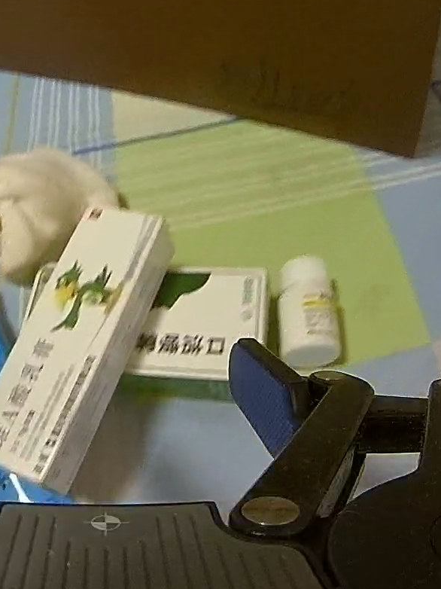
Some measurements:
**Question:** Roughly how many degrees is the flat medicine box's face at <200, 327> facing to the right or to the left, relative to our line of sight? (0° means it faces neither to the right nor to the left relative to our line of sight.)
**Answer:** left by 6°

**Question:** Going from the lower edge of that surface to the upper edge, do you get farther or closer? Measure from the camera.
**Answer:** farther

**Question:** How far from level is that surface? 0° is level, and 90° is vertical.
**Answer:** 1°

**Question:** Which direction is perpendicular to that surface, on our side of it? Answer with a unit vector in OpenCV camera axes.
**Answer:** (-0.07, -0.49, -0.87)

